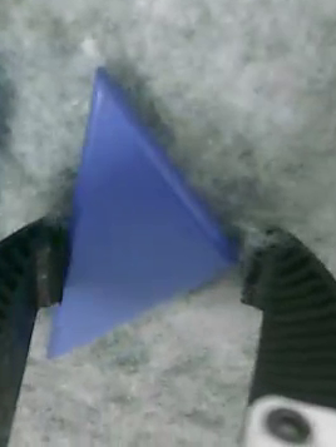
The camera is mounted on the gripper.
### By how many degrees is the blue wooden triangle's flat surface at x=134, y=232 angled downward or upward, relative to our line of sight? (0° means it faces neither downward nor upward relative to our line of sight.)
35° downward.

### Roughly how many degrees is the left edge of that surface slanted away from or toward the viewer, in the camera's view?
2° toward the viewer.

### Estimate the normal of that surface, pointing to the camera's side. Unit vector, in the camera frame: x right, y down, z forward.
(0.07, 0.57, -0.82)

